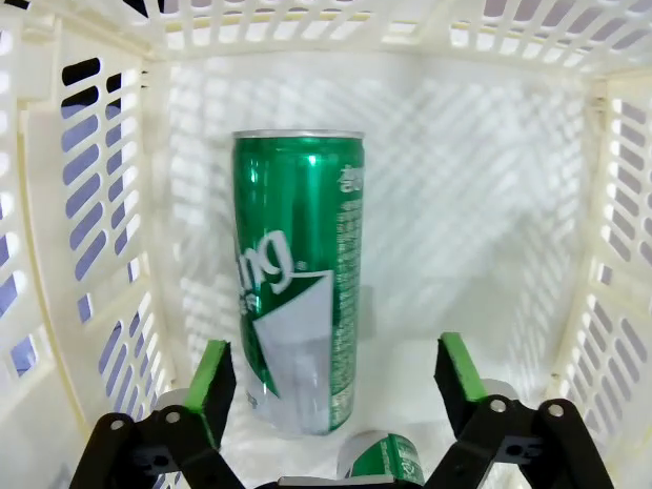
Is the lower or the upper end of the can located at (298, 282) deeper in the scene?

lower

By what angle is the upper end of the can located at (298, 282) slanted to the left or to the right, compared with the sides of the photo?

right by 2°

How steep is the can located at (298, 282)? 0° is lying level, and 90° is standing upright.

2°

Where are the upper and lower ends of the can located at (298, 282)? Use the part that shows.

(304, 130) and (295, 434)

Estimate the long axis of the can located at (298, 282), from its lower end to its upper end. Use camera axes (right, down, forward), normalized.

[0.05, -0.95, -0.31]

